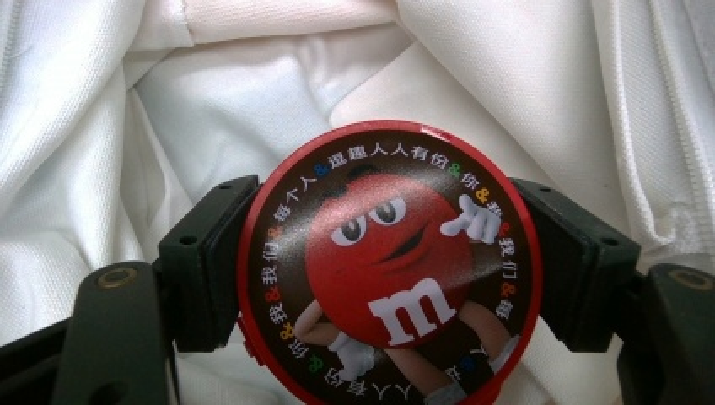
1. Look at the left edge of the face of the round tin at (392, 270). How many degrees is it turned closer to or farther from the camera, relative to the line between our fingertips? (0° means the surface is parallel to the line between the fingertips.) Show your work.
Normal (right, down, forward): [-0.02, -0.13, -0.99]
Line between the fingertips: [1.00, 0.01, 0.00]
Result: 1° farther.
